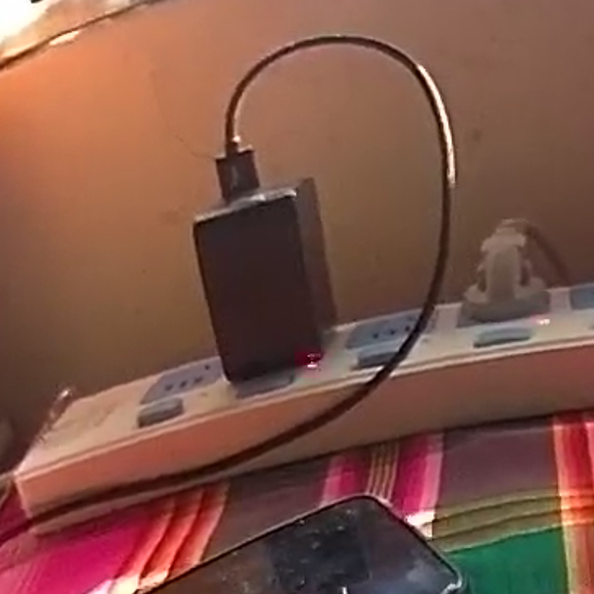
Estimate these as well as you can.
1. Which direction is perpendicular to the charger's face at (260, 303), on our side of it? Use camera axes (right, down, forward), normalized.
[-0.10, 0.29, -0.95]
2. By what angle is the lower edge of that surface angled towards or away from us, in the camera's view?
Away by 17°.
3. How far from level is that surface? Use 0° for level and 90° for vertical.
88°.
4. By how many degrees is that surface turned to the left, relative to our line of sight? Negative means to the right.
8
